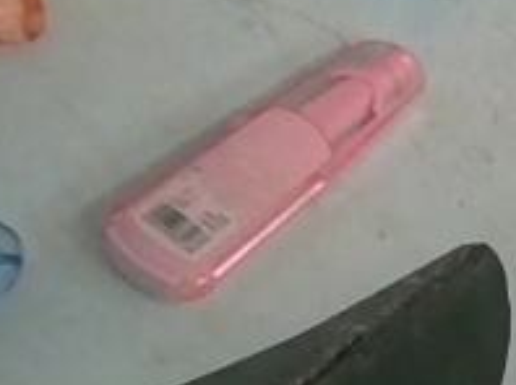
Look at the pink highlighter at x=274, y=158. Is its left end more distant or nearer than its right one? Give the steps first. Ends: left x=128, y=281; right x=406, y=48
Axis, right to left (right, down, forward): x=-0.65, y=0.62, z=-0.45
Result: Nearer
